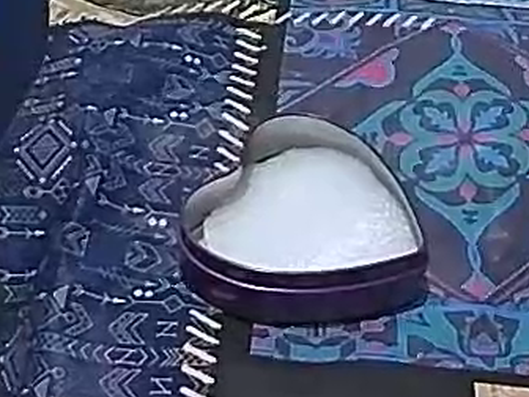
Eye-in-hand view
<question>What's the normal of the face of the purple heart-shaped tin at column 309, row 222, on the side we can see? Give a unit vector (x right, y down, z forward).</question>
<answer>(-0.05, -0.69, -0.73)</answer>
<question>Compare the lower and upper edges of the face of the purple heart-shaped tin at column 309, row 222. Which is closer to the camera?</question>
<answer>the lower edge</answer>
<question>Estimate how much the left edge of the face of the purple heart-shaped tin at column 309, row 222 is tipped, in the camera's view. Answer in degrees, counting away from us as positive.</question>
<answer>2</answer>
